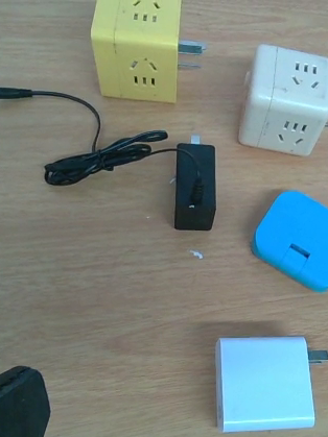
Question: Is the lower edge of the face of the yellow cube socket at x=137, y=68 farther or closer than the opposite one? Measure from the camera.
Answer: farther

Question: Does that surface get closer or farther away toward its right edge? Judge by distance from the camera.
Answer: closer

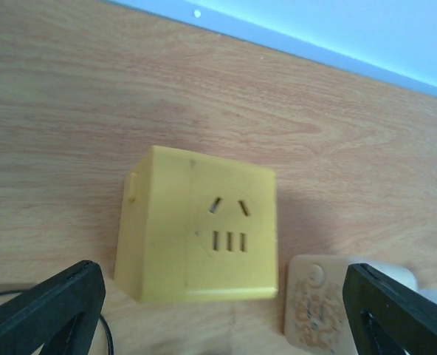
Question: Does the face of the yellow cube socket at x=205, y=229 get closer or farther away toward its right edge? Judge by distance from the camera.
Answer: farther away

